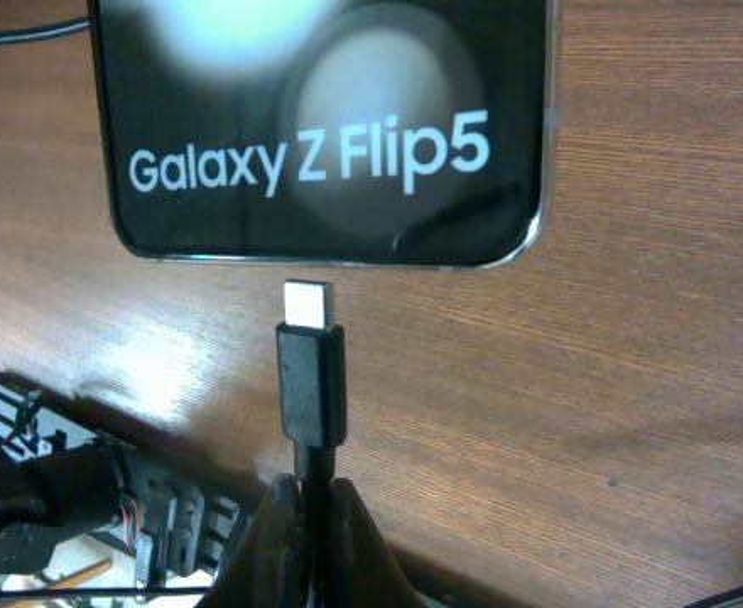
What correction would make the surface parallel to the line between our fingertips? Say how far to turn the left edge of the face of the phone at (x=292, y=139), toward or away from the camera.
Turn it toward the camera by 27°.
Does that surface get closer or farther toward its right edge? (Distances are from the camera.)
Closer.
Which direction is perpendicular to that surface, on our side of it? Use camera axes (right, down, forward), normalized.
(-0.38, 0.19, -0.90)
